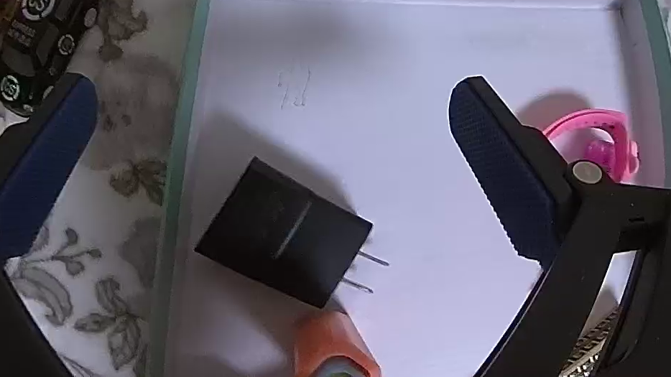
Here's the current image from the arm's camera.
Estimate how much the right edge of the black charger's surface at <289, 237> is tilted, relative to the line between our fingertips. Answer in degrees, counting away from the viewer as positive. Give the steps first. Normal (right, down, forward): (0.14, 0.00, -0.99)
Line between the fingertips: (0.99, -0.04, 0.15)
Result: 0
